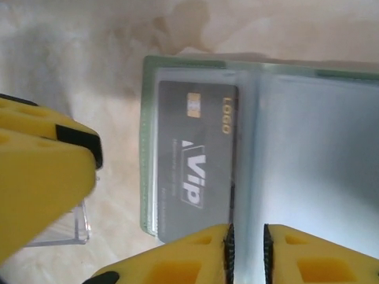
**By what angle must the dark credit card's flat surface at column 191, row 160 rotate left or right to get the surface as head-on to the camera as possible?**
turn it 44° right

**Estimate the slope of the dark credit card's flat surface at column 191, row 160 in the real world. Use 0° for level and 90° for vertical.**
1°

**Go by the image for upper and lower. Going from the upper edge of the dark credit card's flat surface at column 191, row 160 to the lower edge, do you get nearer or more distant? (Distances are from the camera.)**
more distant

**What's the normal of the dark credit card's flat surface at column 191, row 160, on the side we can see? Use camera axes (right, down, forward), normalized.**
(-0.69, 0.14, -0.71)

